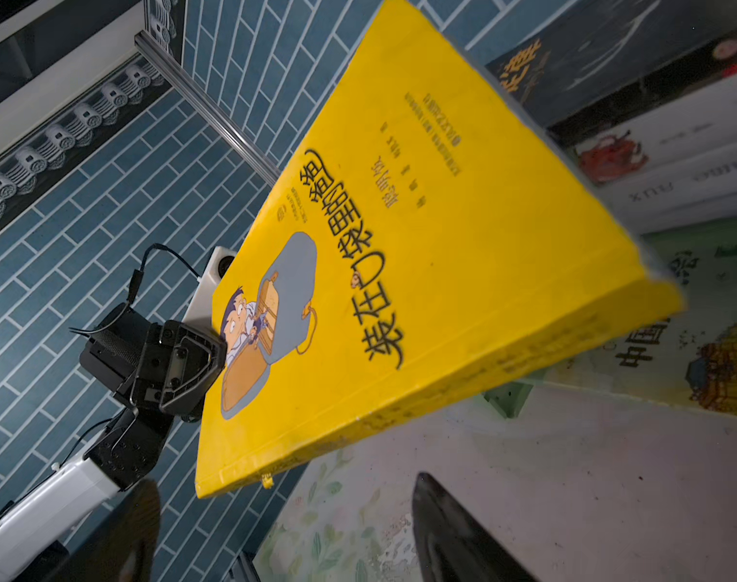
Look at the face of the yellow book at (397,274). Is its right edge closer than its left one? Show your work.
Normal (right, down, forward): [-0.72, -0.25, -0.65]
Result: yes

